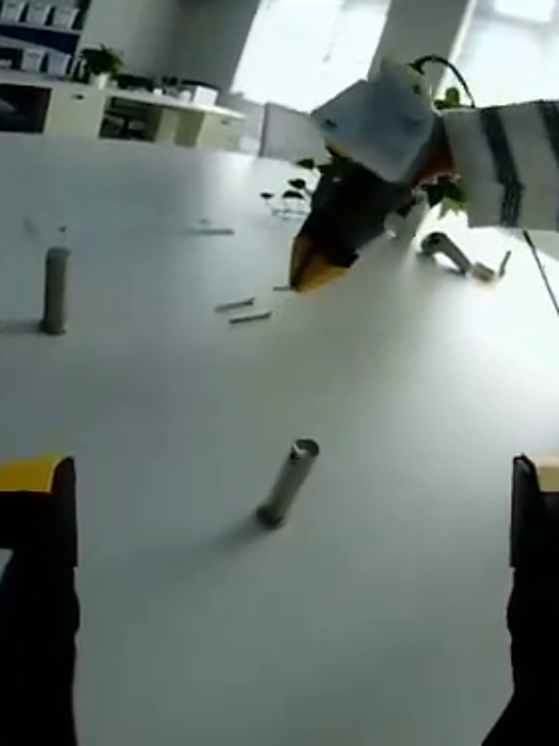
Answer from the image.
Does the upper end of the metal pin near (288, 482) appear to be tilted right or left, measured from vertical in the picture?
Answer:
Right
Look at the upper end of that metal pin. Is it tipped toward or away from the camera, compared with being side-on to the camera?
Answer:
Toward the camera
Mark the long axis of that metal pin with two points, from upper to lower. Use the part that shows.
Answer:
(310, 439) and (266, 525)
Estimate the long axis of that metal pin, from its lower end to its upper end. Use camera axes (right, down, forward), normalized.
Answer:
[0.27, -0.76, -0.59]
